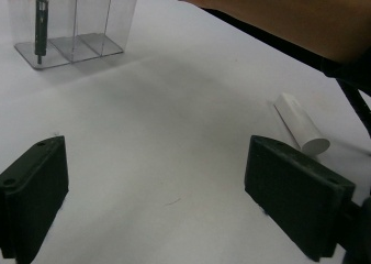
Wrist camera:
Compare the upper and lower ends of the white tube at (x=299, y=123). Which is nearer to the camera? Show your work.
Ends: lower (x=319, y=154); upper (x=281, y=94)
Axis, upper to lower (right, down, forward): (0.06, 0.67, -0.74)
Result: lower
